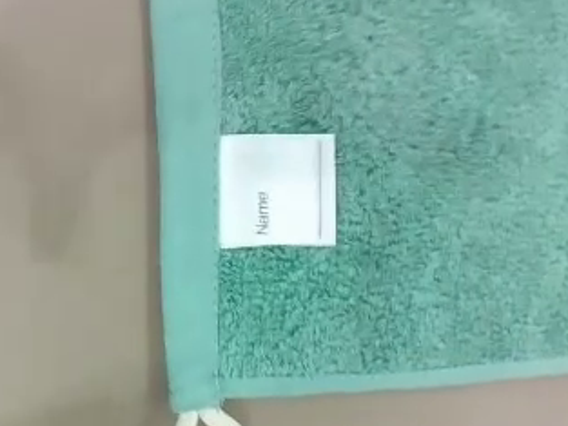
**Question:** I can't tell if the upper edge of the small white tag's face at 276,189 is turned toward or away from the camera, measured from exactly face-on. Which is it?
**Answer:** toward

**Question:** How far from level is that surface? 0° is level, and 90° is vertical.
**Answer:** 1 degree

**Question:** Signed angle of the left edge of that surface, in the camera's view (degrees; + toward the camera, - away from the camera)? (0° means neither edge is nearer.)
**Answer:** 14

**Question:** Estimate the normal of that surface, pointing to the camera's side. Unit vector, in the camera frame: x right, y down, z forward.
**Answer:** x=0.25, y=0.22, z=-0.94

